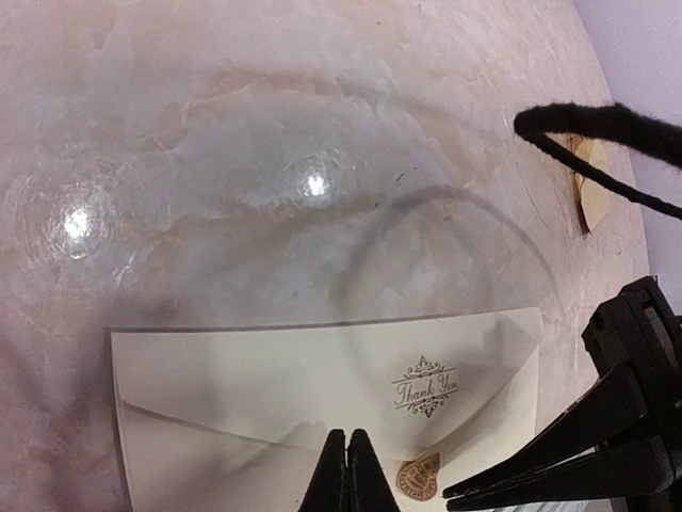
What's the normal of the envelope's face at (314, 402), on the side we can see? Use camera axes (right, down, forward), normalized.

x=0.56, y=-0.11, z=-0.82

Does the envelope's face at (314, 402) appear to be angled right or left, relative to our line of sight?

Right

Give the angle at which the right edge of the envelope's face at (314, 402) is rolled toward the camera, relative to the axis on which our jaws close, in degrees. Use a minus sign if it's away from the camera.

-35

